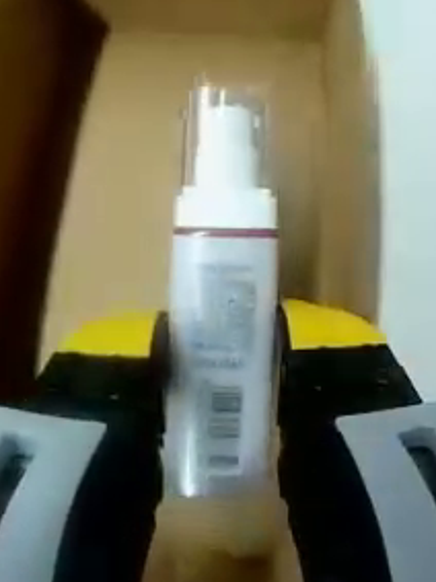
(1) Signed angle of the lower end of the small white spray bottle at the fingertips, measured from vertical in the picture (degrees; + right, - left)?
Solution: -2
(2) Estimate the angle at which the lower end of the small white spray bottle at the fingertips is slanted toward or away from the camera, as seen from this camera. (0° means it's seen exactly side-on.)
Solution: Toward by 2°.
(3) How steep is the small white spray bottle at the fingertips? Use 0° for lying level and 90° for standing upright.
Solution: 1°.
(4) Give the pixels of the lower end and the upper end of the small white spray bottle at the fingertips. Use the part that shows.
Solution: (216, 498) and (228, 85)
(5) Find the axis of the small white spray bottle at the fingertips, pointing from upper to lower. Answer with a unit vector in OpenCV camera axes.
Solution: [-0.03, 1.00, -0.04]
